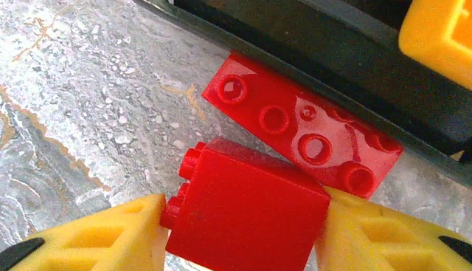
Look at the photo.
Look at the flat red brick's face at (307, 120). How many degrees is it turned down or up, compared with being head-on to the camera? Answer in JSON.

{"direction": "down", "degrees": 4}

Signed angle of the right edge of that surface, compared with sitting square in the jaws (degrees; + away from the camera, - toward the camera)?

-4

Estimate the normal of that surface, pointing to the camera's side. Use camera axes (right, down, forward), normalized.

(-0.08, 0.13, -0.99)

